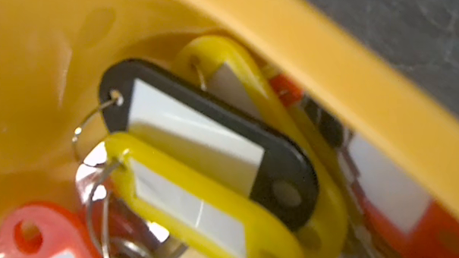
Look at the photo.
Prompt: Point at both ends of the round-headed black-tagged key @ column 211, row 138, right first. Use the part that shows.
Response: column 318, row 199 and column 102, row 76

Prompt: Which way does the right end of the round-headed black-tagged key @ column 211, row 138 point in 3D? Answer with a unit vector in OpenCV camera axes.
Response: (0.85, 0.45, -0.27)

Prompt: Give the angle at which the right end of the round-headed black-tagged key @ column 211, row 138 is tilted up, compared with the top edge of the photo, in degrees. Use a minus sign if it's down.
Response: -30

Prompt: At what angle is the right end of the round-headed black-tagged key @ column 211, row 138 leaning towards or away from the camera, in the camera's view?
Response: 18 deg towards

